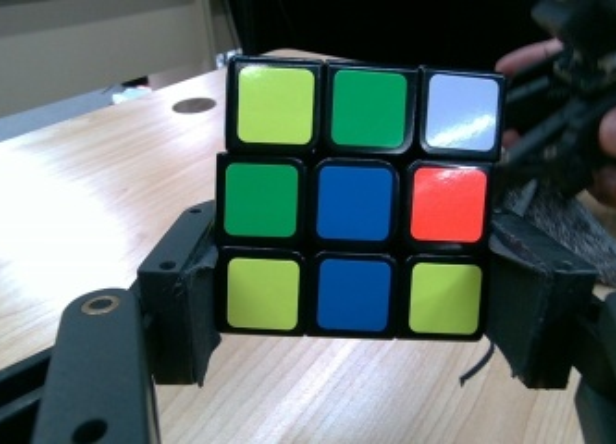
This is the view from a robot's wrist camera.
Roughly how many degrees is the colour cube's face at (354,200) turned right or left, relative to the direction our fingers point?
2° left
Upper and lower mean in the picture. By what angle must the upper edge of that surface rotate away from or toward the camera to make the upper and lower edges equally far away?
0°
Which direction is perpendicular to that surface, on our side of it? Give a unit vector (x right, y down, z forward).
(-0.02, 0.06, -1.00)
